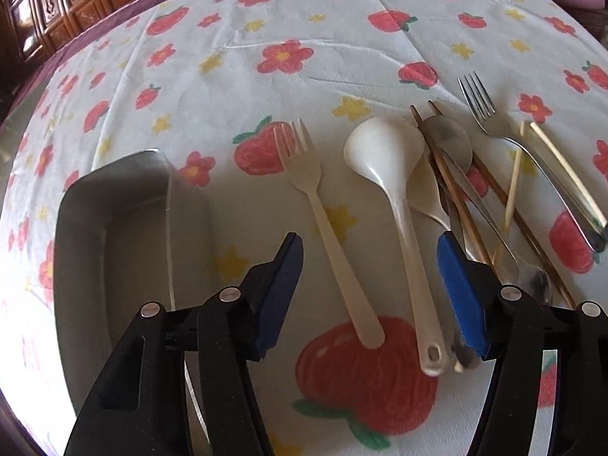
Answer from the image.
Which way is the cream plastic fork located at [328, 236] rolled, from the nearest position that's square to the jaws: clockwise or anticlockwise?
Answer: anticlockwise
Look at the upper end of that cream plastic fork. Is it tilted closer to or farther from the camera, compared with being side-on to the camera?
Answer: farther
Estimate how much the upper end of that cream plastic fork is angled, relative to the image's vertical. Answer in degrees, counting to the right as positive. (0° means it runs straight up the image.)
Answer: -22
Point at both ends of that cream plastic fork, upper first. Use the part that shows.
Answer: [286, 121] and [377, 348]
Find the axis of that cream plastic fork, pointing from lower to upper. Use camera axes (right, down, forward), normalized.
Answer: [-0.30, -0.88, 0.37]
